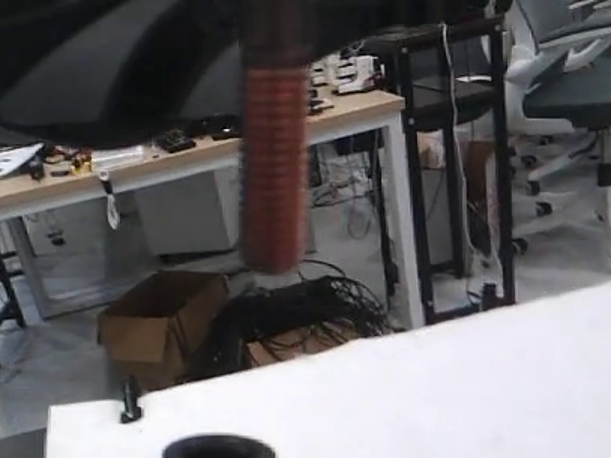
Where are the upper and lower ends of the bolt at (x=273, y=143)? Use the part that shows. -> (x=273, y=0) and (x=273, y=274)
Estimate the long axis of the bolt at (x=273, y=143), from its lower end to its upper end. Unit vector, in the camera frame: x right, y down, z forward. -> x=0.01, y=-0.97, z=-0.24
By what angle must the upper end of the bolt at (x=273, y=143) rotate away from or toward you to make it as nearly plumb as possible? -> turn it toward me by 4 degrees
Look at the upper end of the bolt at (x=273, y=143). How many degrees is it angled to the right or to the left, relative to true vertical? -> right by 10 degrees
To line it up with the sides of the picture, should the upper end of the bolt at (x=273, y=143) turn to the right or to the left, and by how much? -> 0 degrees
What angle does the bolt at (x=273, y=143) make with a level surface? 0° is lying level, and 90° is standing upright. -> 79 degrees
